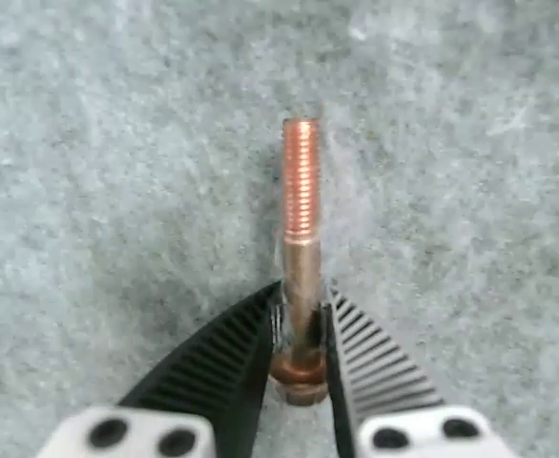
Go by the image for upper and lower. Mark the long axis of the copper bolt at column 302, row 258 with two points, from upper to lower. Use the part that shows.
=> column 302, row 118 and column 302, row 405
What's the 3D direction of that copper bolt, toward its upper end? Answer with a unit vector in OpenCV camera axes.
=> [-0.01, -0.98, -0.19]
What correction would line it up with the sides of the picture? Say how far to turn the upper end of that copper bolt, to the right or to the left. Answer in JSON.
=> {"turn": "none", "degrees": 0}
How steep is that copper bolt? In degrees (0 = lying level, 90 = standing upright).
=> 13 deg
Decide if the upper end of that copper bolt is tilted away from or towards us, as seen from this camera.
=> towards
